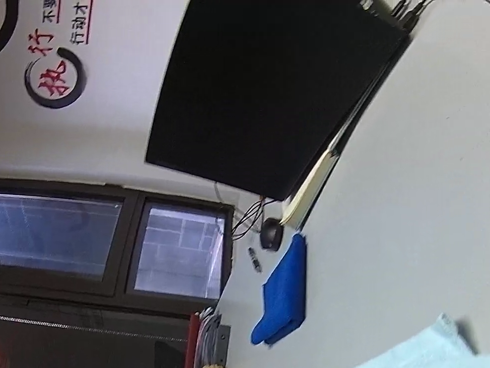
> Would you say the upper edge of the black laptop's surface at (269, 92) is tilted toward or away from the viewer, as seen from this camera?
toward
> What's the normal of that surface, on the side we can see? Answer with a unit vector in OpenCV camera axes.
(-0.08, 0.68, -0.73)
